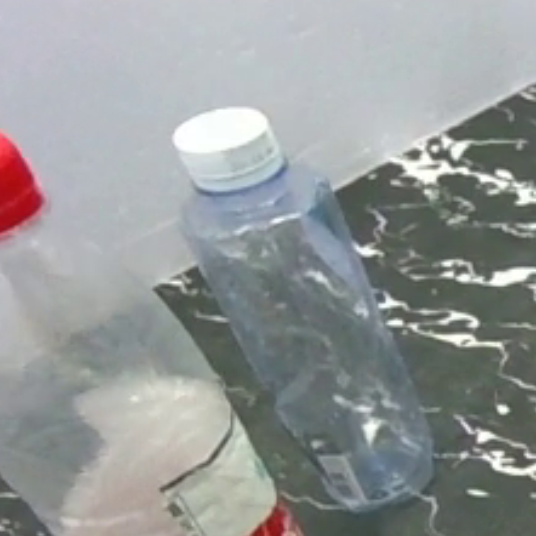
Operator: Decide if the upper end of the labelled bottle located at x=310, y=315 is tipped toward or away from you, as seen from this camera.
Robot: Toward.
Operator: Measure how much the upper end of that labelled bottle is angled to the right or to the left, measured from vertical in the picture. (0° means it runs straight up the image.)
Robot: Left by 25 deg.
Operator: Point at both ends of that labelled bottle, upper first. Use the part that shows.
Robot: x=213, y=110 and x=398, y=500
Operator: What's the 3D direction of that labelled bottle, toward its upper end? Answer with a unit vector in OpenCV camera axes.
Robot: [-0.34, -0.83, -0.45]
